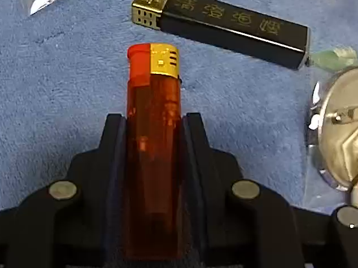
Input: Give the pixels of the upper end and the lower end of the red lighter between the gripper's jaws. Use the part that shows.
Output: (x=155, y=43) and (x=152, y=259)
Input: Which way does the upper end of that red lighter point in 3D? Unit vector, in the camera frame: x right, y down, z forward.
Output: x=-0.01, y=-0.96, z=0.28
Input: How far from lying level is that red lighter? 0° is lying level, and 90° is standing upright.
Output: 4 degrees
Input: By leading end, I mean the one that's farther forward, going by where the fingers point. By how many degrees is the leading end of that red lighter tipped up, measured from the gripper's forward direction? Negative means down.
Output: 42
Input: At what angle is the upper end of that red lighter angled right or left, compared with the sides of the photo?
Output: right by 1 degree
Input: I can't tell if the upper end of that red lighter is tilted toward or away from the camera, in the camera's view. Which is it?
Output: away
